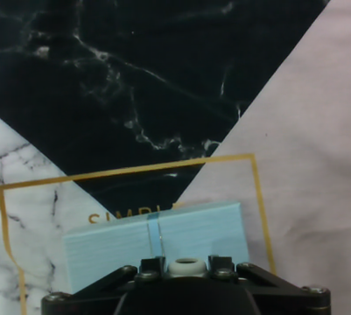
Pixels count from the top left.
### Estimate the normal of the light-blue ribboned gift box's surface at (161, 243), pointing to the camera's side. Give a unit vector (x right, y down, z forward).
(0.02, -0.02, -1.00)

